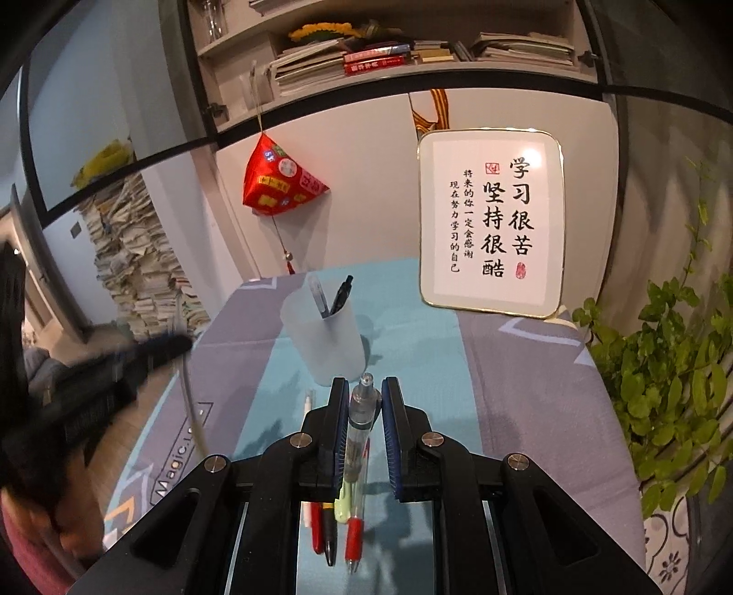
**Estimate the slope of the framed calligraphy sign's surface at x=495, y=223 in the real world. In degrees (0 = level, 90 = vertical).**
65 degrees

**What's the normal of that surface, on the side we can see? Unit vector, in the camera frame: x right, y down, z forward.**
[-0.47, 0.19, -0.86]

